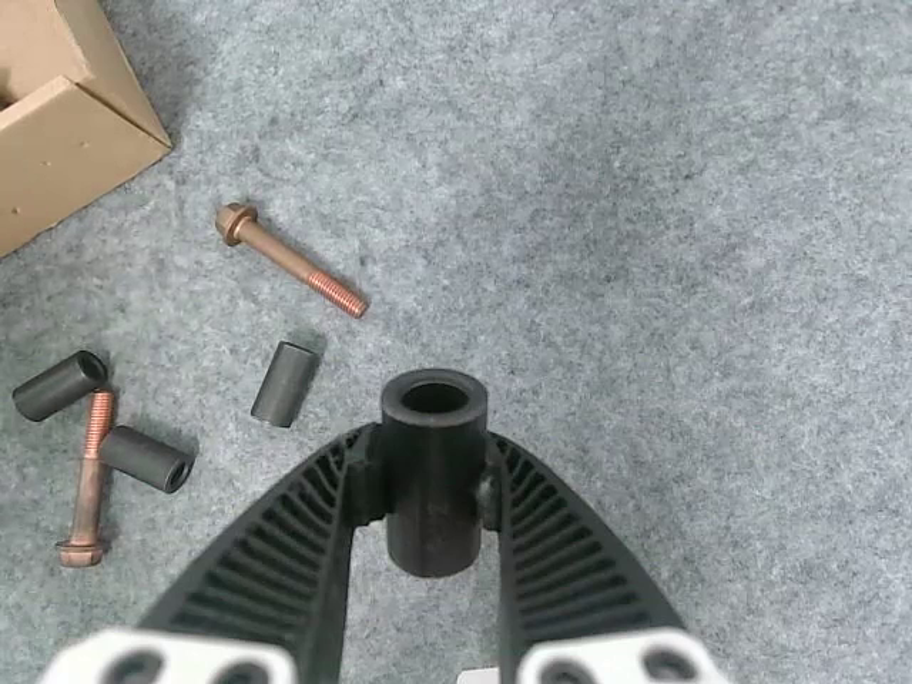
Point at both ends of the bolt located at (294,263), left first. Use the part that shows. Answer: (218,211) and (364,312)
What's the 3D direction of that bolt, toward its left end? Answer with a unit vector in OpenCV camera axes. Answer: x=-0.82, y=-0.57, z=0.08
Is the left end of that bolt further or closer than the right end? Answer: Further
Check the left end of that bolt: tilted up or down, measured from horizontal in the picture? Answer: Up
